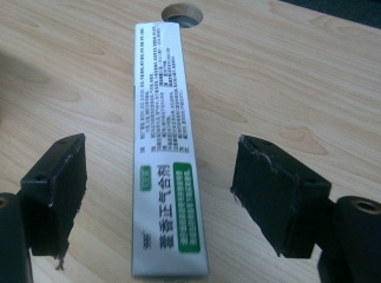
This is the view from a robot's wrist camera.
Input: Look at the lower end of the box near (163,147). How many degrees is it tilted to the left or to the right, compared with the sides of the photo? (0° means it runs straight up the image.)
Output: right by 2°
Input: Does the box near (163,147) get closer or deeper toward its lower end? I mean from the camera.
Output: closer
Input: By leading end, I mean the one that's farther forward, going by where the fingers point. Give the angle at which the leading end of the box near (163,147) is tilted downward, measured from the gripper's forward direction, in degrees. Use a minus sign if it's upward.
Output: -43
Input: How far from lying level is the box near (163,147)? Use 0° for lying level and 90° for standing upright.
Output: 0°
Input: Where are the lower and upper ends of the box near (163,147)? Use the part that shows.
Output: (168,276) and (158,22)
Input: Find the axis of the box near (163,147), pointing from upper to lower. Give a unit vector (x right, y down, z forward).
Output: (0.09, 0.87, -0.48)
